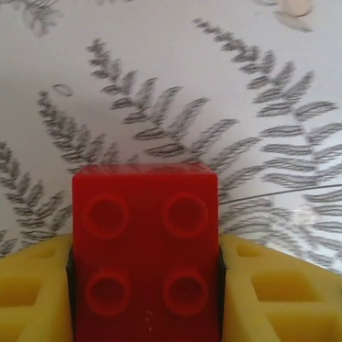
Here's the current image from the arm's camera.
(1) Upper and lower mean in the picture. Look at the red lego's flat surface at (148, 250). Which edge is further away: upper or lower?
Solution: lower
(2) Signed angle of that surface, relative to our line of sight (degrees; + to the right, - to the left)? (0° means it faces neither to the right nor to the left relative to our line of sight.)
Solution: 0
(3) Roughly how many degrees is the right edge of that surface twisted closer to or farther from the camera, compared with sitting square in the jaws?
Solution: 0 deg
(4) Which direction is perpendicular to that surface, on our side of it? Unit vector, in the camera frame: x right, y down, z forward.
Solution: x=0.07, y=0.14, z=-0.99
